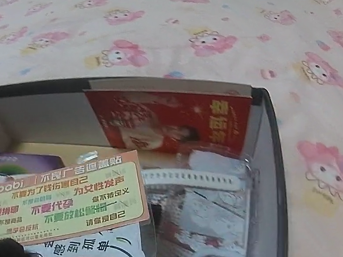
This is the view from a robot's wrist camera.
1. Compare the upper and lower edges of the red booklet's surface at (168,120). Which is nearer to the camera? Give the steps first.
Normal (right, down, forward): x=-0.16, y=0.76, z=-0.63
Result: upper
